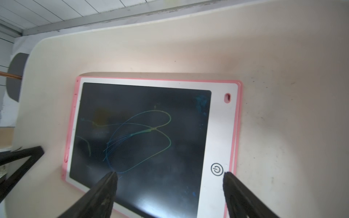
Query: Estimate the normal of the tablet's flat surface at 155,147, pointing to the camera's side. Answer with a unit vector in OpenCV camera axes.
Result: x=-0.33, y=-0.07, z=-0.94
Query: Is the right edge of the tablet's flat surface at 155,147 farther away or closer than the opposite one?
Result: closer
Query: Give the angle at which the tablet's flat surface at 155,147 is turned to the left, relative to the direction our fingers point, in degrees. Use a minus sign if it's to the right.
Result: 24
